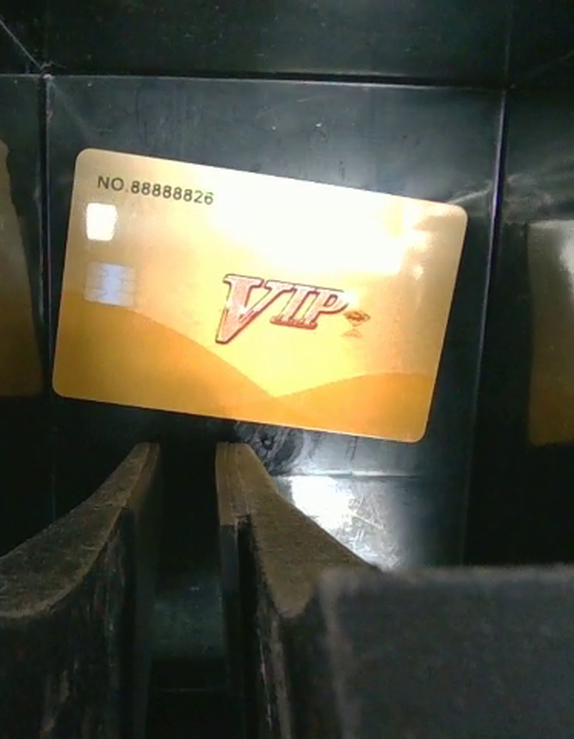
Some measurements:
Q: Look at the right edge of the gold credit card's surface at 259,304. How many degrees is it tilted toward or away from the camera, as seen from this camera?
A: Away by 4°
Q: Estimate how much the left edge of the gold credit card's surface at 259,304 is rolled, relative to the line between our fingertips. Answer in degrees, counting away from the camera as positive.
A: 0
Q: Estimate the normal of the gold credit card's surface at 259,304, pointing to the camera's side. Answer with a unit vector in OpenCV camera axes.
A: (0.11, 0.16, -0.98)
